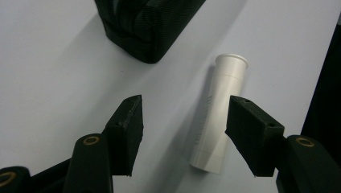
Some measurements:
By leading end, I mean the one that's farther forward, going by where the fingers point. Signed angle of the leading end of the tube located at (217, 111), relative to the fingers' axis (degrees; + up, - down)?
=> 60
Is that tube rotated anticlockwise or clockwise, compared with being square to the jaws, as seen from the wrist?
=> clockwise
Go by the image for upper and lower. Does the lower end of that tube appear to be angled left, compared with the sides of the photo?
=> yes
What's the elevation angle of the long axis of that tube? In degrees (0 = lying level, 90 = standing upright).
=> 3 degrees
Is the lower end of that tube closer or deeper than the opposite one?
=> closer
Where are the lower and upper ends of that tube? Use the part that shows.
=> (203, 169) and (231, 53)
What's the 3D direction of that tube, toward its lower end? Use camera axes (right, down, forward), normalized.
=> x=-0.28, y=0.94, z=-0.20
